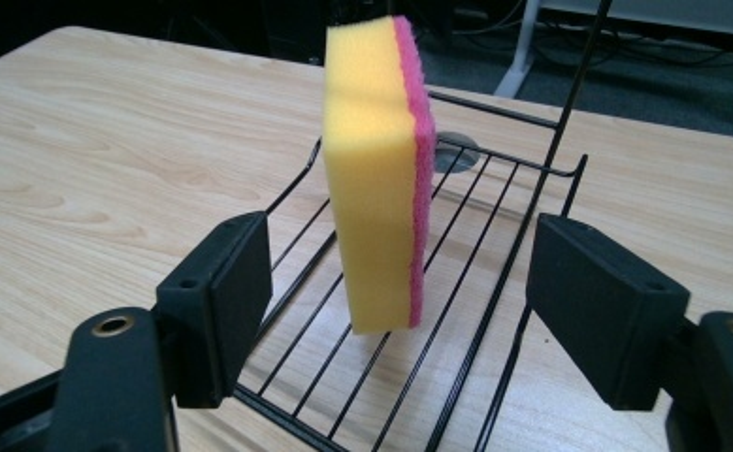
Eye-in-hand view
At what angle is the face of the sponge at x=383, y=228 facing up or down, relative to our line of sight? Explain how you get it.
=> Normal (right, down, forward): (0.04, 0.75, -0.66)
Result: down by 49 deg
